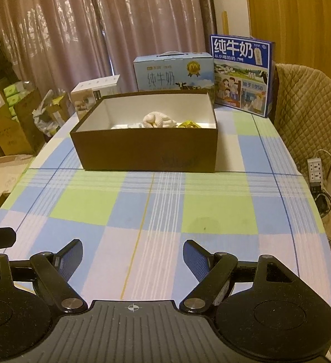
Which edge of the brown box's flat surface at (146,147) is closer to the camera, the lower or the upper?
The upper edge.
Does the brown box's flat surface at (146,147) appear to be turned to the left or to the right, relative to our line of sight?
To the left.
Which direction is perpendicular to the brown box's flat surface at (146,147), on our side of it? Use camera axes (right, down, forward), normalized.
[-0.12, 0.69, -0.72]
